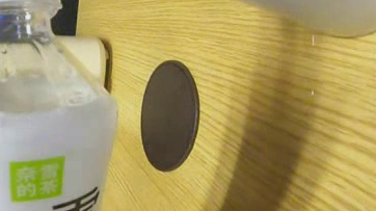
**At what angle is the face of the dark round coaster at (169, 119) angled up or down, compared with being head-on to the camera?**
Up by 5 degrees

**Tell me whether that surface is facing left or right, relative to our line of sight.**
Left

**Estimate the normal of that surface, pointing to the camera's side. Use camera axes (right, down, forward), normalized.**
[-0.84, -0.06, -0.55]

